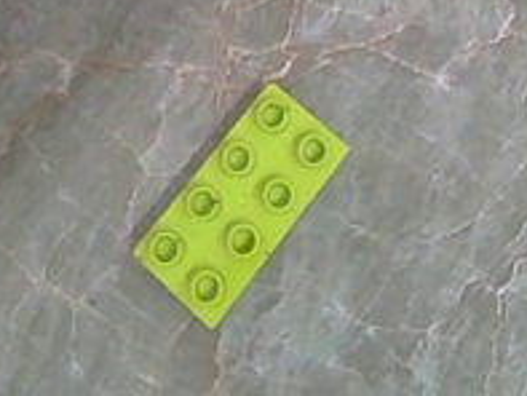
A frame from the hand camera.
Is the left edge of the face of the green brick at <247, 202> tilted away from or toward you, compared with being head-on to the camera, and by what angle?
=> away from me by 5 degrees
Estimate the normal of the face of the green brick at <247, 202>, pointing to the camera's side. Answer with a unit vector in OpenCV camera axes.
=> (-0.08, -0.02, -1.00)
